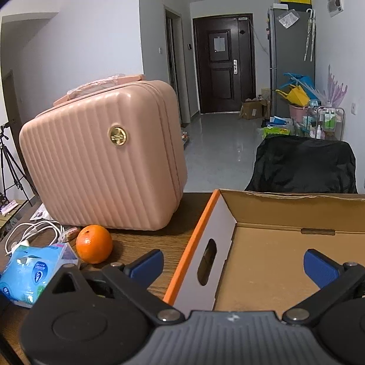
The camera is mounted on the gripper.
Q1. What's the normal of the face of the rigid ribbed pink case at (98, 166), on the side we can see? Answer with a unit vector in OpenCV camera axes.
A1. [-0.24, 0.50, -0.83]

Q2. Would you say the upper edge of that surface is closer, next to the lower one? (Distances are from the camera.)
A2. Yes

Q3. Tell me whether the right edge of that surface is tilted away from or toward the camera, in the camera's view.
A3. Toward the camera

